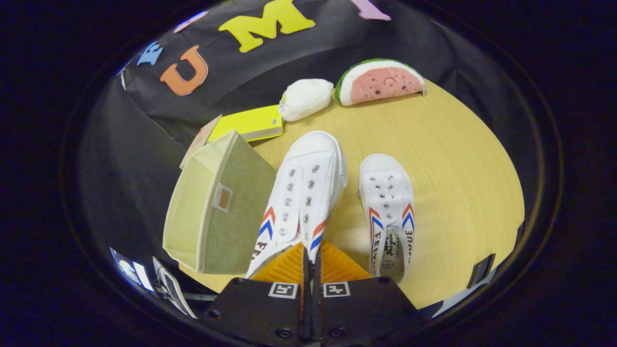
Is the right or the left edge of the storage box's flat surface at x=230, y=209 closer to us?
left
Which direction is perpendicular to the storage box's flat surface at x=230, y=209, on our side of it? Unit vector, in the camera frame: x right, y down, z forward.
x=0.92, y=-0.20, z=-0.34
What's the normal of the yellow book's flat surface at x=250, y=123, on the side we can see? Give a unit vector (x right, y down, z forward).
x=-0.05, y=-0.53, z=-0.84
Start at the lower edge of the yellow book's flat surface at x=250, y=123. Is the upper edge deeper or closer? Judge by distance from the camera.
deeper
